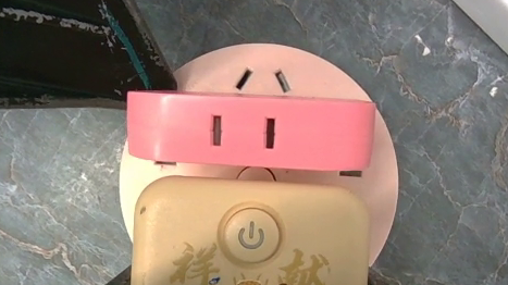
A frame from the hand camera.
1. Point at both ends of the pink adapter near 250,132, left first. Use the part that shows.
126,125 and 373,138
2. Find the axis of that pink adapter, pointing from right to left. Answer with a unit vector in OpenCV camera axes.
(-1.00, -0.05, 0.06)
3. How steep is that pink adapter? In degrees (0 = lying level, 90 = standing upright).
1 degree
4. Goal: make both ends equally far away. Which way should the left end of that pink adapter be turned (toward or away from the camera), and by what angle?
turn it toward the camera by 4 degrees
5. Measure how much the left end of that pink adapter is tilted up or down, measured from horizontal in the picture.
up by 3 degrees
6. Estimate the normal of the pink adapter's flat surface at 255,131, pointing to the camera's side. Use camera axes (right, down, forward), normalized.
(-0.05, -0.03, -1.00)
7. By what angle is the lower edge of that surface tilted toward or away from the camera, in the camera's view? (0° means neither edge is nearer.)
toward the camera by 3 degrees
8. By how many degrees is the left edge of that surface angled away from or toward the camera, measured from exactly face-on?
away from the camera by 3 degrees
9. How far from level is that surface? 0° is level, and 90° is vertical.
2 degrees
